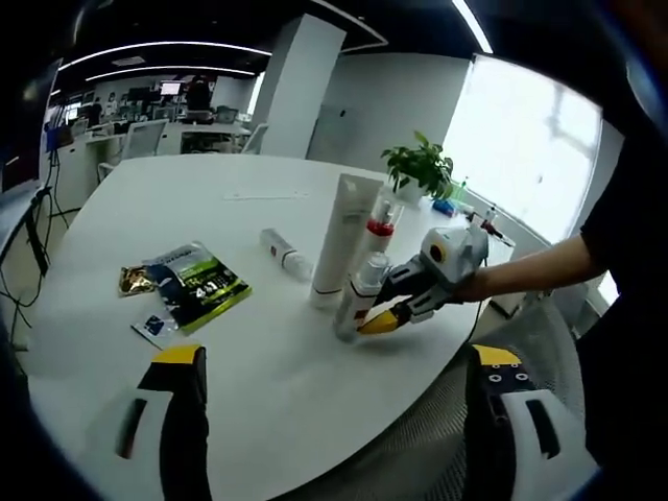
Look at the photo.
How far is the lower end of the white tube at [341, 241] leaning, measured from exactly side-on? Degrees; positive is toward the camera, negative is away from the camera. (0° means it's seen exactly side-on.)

-30

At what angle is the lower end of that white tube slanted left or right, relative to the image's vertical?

Left by 17°

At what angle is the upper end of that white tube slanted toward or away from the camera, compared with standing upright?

Away by 1°

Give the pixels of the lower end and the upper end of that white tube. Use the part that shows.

[320, 308] and [362, 175]

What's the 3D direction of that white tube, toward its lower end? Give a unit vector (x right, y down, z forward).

[-0.25, 0.83, 0.49]

